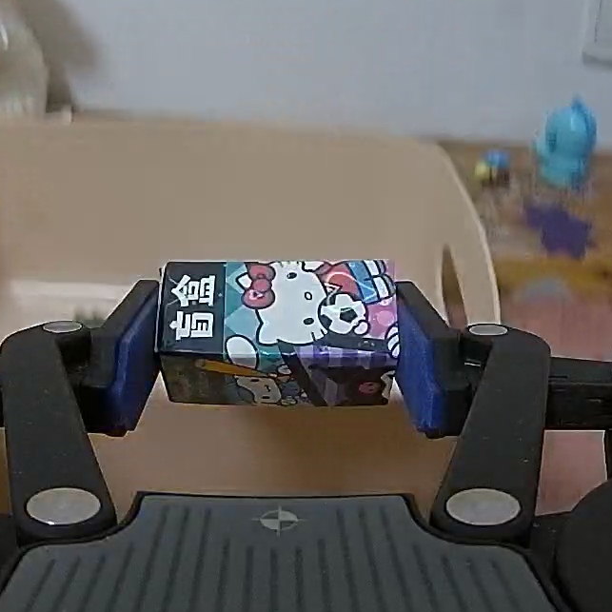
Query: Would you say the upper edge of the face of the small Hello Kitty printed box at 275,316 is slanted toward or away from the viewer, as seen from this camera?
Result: away
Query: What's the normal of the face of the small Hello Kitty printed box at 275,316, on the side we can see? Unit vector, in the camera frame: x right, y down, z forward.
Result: x=0.02, y=-0.62, z=-0.78
